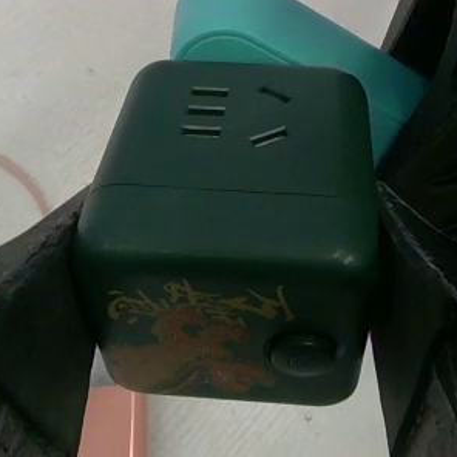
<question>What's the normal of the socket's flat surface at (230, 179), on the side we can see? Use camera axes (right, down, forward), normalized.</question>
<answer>x=-0.04, y=-0.58, z=-0.81</answer>
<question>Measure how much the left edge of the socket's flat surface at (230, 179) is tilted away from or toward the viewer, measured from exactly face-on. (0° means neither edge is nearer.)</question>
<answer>2 deg away</answer>
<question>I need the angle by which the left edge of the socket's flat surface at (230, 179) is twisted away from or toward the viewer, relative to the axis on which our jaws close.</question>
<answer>0 deg</answer>
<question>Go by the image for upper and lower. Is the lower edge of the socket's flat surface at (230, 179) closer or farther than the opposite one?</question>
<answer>closer</answer>
